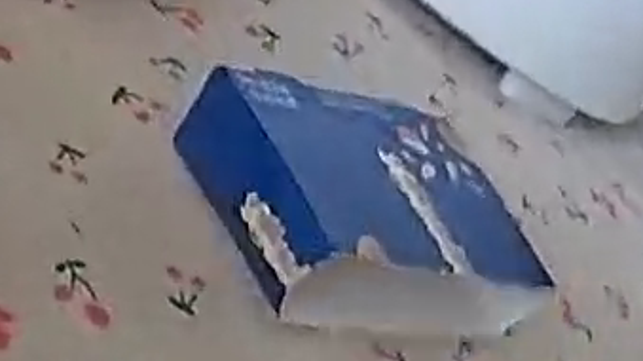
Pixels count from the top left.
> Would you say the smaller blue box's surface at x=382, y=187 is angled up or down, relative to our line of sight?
Up.
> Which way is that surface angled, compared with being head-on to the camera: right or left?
Right.
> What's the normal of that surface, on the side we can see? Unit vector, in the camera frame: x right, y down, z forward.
[0.57, -0.68, -0.45]
